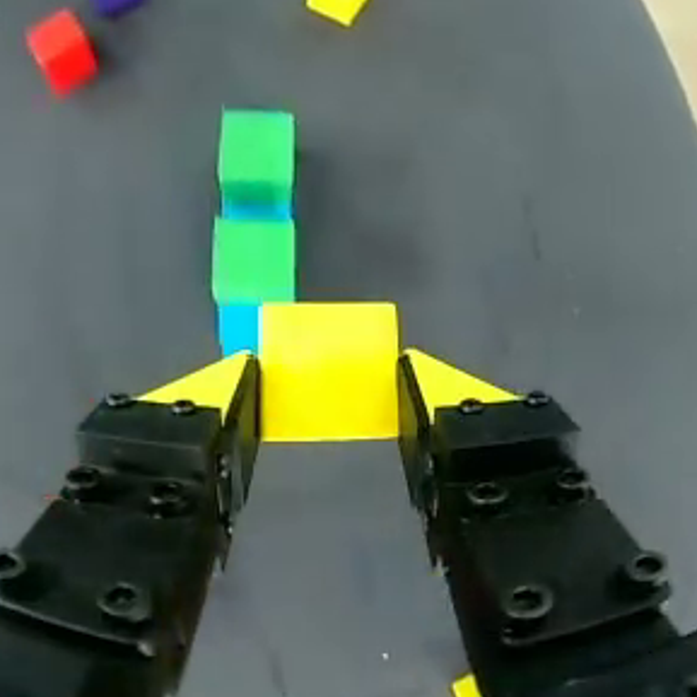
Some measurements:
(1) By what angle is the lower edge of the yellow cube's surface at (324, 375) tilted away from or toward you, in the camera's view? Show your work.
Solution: Normal (right, down, forward): [0.07, -0.05, -1.00]
Result: 0°
